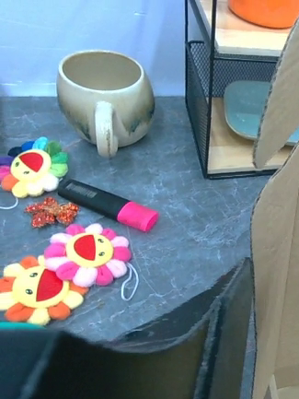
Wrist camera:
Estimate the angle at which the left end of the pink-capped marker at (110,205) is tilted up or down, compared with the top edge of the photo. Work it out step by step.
Ends: left (59,184); right (156,223)
Result: 22° up
